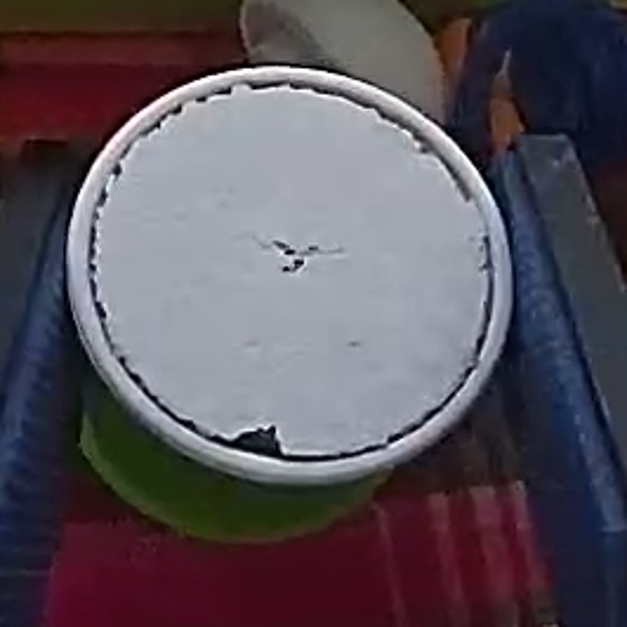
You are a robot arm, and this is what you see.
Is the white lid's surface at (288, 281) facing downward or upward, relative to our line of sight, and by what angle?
up by 21 degrees
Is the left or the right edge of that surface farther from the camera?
right
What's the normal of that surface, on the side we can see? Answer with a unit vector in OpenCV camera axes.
x=0.20, y=-0.33, z=-0.92
